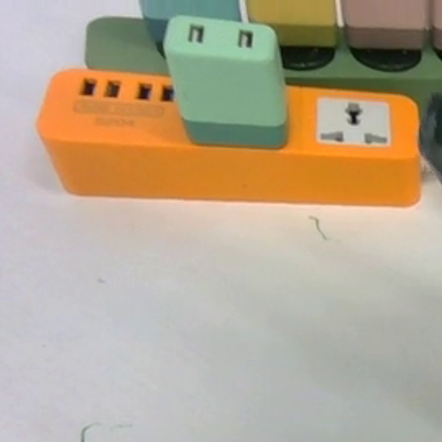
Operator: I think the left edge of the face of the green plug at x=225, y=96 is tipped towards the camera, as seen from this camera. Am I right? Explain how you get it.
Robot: Normal (right, down, forward): [-0.12, 0.68, -0.72]
Result: no
